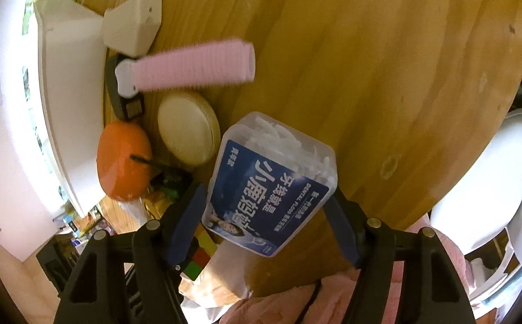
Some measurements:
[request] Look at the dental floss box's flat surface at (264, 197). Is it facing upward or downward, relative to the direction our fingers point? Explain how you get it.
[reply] Normal (right, down, forward): (-0.27, 0.55, -0.79)
Fingers: (0.01, -0.40, 0.92)
Result: down
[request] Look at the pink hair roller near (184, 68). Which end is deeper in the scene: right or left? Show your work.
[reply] Ends: right (255, 61); left (114, 81)
Axis, left to right (right, down, forward): (0.95, 0.10, -0.28)
Result: left
